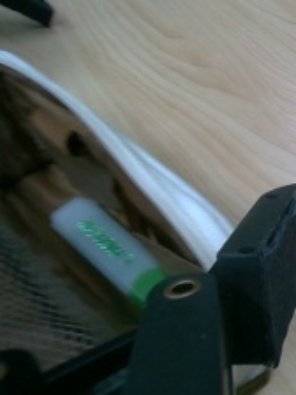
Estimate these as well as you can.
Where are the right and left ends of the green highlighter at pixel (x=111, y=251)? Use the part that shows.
(x=156, y=292) and (x=63, y=205)
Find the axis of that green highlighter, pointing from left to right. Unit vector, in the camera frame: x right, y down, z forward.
[0.55, 0.52, -0.65]
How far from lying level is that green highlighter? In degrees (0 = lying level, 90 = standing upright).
1°.
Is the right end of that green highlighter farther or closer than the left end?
Closer.
